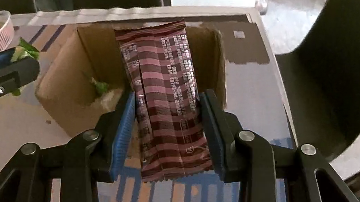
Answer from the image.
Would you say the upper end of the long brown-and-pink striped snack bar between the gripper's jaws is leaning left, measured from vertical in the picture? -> Yep
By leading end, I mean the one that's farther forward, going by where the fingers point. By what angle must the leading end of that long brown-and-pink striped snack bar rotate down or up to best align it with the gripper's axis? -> Turn it 53° down
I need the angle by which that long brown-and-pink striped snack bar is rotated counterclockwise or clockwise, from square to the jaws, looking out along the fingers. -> 14° counterclockwise
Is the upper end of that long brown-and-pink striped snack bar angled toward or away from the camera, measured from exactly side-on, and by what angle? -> 6° away
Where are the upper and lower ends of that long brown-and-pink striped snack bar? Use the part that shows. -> 150,23 and 181,176
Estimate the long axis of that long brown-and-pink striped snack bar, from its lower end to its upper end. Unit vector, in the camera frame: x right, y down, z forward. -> [-0.21, -0.98, 0.08]
